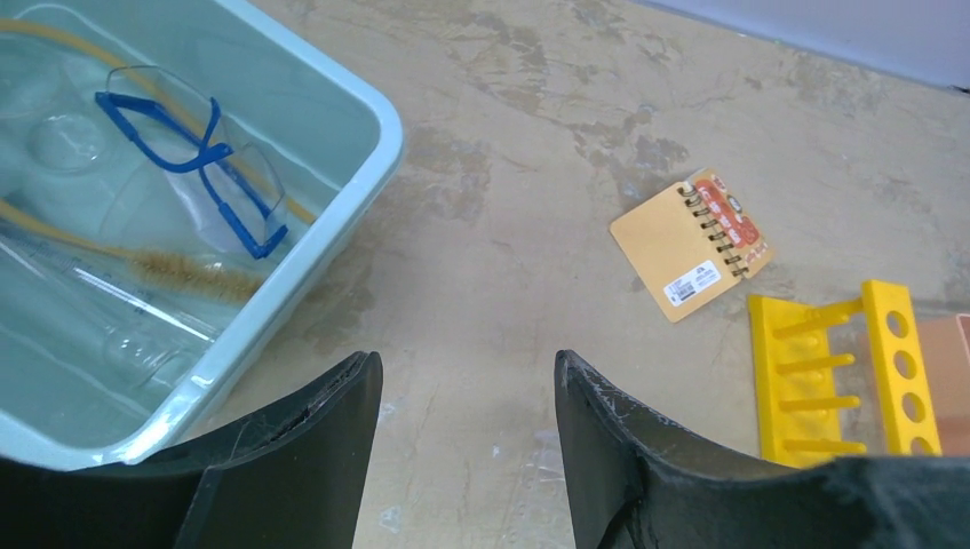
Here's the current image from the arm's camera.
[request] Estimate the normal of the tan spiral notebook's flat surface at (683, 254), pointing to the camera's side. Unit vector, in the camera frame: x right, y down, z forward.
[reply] (-0.07, -0.08, -0.99)
